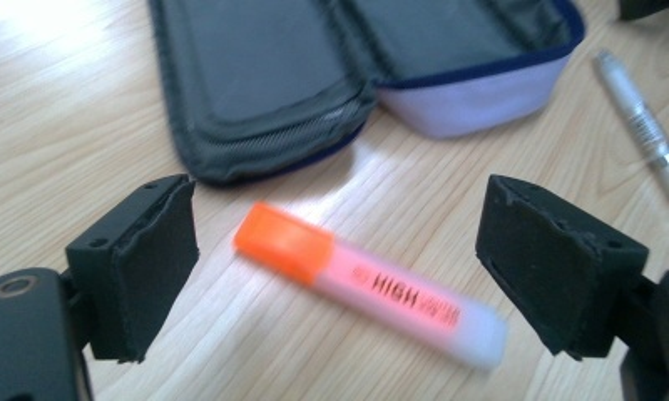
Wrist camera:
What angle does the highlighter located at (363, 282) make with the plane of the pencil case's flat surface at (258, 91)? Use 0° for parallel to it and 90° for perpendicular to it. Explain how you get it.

Ends: right (504, 349); left (241, 223)
Axis, left to right (right, down, forward): [0.91, 0.41, -0.09]
Other normal: [-0.07, -0.37, -0.93]
Result: 7 degrees.

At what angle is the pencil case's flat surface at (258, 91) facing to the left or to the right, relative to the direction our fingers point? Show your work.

Normal (right, down, forward): [-0.07, -0.37, -0.93]
Fingers: [-0.05, -0.30, 0.95]
Result: 9 degrees to the left.

